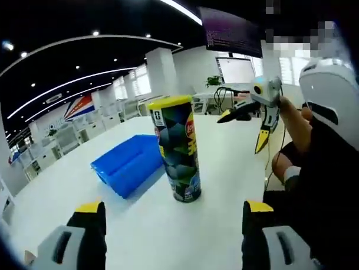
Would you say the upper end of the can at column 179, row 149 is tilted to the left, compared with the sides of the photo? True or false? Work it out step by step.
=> Ends: upper column 169, row 96; lower column 188, row 202
Result: True.
